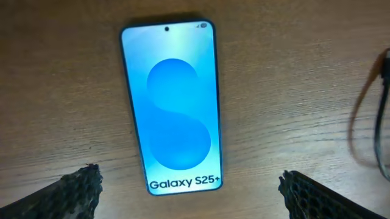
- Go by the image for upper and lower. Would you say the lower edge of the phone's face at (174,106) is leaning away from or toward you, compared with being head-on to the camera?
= away from me
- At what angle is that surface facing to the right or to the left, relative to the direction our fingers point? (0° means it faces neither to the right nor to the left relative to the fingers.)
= to the right by 4°
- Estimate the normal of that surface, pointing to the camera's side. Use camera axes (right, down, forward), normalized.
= (0.06, 0.27, -0.96)
